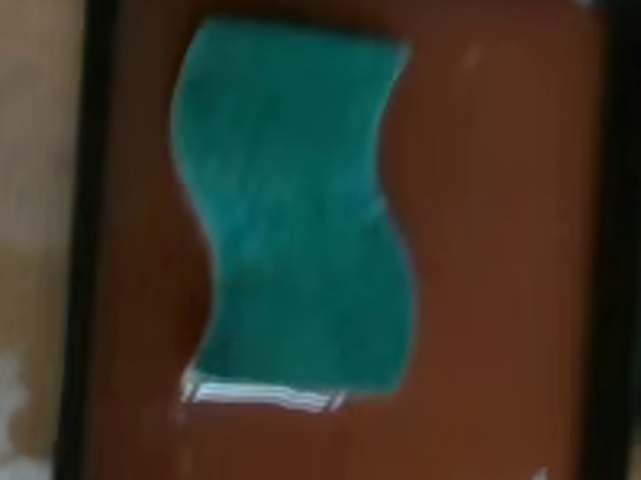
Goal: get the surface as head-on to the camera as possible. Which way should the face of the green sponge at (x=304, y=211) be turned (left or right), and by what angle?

turn it 6° left

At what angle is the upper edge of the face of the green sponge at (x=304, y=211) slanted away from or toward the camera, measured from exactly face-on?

2° away from the camera

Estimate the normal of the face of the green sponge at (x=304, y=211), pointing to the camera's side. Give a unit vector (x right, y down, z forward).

(0.12, -0.02, -0.99)

